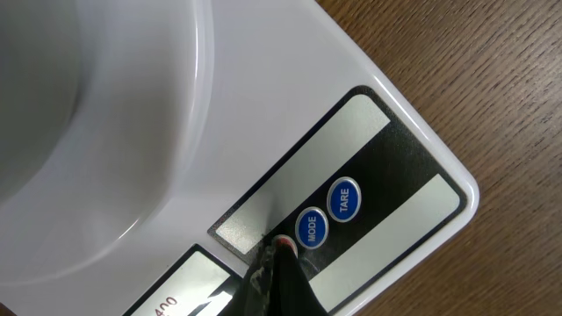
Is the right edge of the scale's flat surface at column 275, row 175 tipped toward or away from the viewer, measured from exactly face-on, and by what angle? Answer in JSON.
{"direction": "toward", "degrees": 1}
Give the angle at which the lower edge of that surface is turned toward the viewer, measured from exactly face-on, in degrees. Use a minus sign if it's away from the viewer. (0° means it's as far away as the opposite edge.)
-18
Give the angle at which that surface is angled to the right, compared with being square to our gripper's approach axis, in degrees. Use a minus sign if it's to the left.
0
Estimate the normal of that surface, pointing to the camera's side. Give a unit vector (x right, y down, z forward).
[0.00, 0.25, -0.97]
